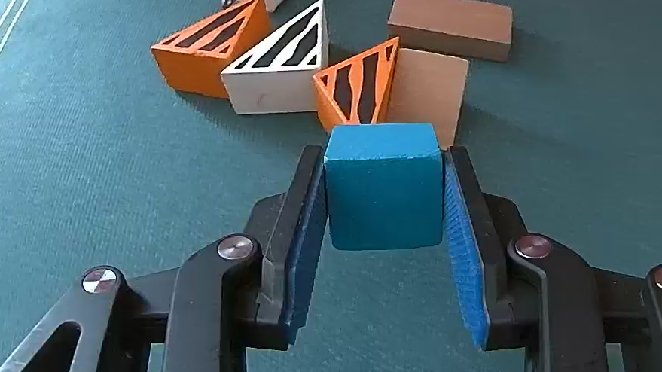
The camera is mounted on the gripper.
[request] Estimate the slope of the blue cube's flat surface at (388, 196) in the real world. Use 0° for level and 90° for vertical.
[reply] 54 deg
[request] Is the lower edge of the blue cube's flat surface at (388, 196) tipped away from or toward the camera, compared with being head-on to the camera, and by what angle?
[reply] 30 deg away from the camera
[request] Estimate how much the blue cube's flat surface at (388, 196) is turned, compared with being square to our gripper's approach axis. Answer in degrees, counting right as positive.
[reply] 0
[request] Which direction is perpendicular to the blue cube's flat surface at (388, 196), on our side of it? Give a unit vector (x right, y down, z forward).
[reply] x=-0.10, y=0.48, z=-0.87
